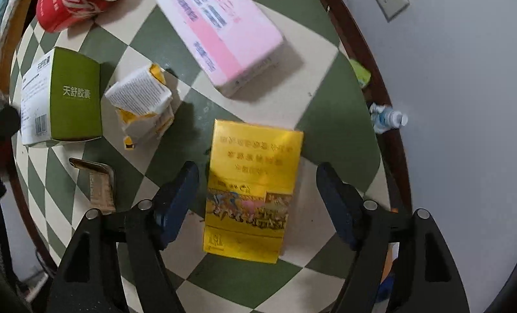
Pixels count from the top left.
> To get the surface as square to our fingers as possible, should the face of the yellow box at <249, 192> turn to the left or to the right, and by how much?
Turn it 4 degrees right.
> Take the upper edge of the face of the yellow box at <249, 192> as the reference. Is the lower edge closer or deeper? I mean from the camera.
Deeper.
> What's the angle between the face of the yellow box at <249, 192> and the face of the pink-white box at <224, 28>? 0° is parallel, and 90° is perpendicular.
3 degrees.
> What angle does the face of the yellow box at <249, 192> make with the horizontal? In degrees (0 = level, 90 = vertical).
2 degrees.
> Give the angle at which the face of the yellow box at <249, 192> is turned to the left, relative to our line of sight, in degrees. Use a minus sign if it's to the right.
6
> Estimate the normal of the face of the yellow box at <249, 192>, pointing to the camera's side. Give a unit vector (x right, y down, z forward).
x=-0.05, y=0.15, z=-0.99
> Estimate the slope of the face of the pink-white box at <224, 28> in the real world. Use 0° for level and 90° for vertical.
1 degree.
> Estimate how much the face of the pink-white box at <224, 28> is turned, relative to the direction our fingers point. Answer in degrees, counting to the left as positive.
1
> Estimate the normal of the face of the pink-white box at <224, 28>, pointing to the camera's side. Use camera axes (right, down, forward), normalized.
x=0.00, y=0.19, z=-0.98
